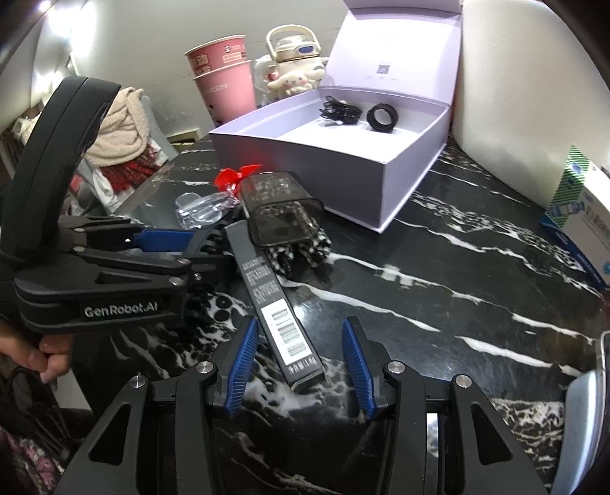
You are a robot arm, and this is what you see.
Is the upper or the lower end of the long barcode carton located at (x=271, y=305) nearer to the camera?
The lower end

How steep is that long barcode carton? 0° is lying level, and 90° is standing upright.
1°

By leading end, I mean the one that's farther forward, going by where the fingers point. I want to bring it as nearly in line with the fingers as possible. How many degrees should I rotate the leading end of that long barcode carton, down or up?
Turn it down by 32°

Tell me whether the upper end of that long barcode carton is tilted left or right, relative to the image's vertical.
Left

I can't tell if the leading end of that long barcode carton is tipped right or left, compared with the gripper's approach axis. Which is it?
Left

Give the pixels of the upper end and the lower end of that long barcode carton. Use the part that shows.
(x=234, y=223) and (x=313, y=384)

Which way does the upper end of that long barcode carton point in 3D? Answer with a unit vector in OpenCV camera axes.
[-0.45, -0.63, 0.63]

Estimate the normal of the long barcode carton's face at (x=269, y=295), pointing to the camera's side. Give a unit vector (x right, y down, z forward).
[-0.14, -0.66, -0.74]

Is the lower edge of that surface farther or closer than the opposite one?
Closer

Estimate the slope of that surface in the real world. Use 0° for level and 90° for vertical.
0°

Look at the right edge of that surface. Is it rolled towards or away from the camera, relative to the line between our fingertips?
Towards the camera

